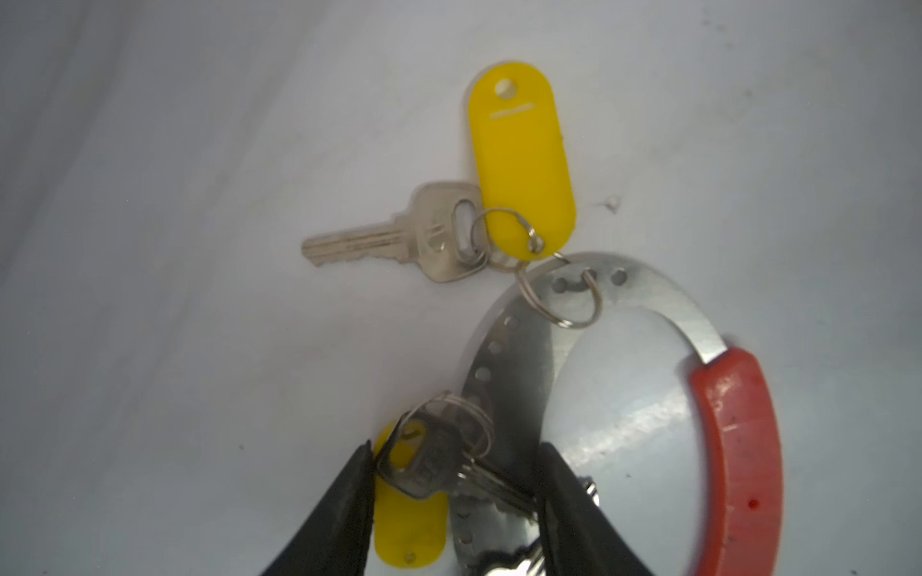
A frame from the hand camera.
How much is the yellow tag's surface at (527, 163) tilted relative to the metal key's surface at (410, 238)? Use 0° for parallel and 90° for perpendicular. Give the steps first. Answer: Normal (right, down, forward): (-0.07, 0.04, -1.00)
Other normal: (-0.05, 0.13, -0.99)
Result: 6 degrees.
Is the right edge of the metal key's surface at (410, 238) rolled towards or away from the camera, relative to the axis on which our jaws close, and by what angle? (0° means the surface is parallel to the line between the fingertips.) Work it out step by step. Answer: Normal (right, down, forward): (-0.05, 0.13, -0.99)
Line between the fingertips: (1.00, 0.00, 0.03)
Result: Towards the camera by 4 degrees.
